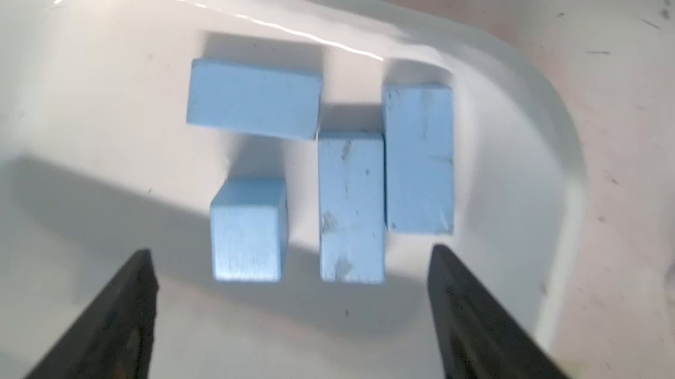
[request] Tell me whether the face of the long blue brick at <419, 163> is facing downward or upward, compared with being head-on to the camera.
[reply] down
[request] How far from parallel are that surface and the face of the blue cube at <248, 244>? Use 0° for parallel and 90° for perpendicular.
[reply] 0°
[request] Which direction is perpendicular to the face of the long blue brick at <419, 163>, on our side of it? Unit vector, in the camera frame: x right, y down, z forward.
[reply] (0.04, 0.36, -0.93)
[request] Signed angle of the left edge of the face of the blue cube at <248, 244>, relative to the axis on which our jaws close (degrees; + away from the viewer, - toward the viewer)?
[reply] 4
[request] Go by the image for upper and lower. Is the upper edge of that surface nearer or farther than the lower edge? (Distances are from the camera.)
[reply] nearer
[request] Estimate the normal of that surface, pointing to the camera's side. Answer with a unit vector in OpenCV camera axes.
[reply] (0.04, 0.36, -0.93)
